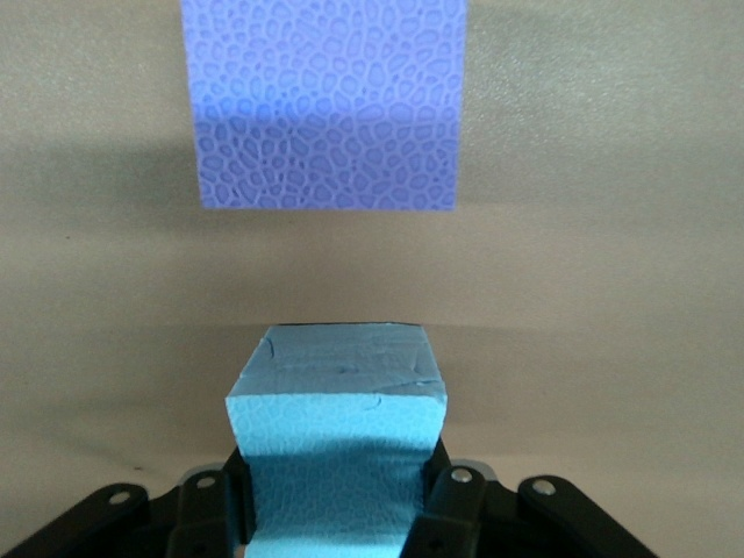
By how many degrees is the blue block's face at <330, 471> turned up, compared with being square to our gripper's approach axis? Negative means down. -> -11
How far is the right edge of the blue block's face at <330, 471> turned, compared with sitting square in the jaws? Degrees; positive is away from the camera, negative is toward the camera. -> 1
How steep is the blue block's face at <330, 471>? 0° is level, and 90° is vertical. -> 3°
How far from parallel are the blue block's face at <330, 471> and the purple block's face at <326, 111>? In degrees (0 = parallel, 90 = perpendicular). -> 2°
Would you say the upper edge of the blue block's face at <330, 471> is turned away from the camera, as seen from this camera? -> No
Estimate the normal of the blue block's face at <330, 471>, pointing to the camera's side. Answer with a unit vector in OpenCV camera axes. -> [0.03, 0.31, -0.95]
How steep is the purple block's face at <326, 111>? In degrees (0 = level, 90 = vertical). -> 1°
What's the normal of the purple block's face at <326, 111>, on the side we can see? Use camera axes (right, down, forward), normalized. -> [0.00, 0.30, -0.95]
